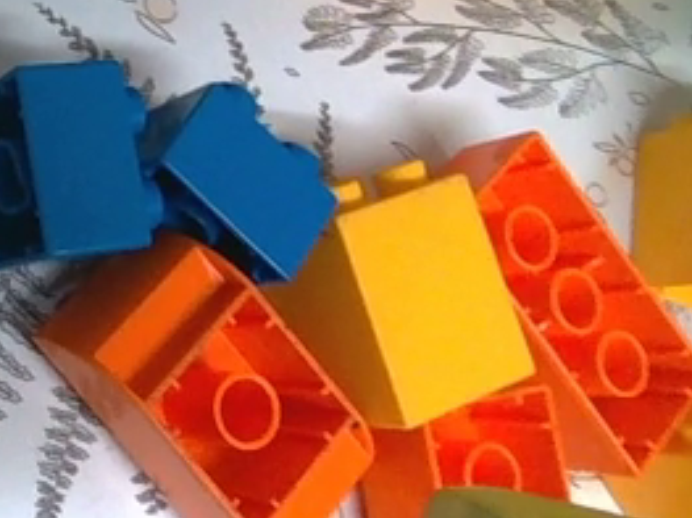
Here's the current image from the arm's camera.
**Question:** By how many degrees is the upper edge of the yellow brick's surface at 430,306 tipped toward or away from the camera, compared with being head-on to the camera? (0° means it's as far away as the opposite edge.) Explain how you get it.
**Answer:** Normal (right, down, forward): [0.64, -0.11, -0.76]
Result: away from the camera by 6 degrees

